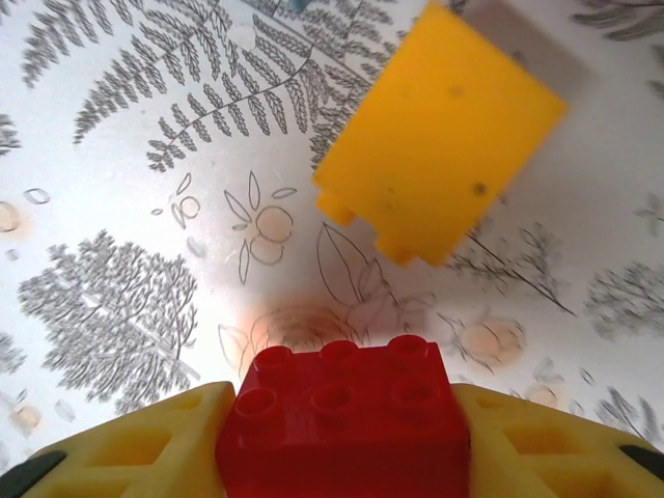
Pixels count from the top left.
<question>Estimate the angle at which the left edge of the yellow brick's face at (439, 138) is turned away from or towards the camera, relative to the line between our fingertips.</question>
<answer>away by 5 deg</answer>
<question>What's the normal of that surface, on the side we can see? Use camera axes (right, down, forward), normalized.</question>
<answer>[-0.09, 0.28, -0.96]</answer>
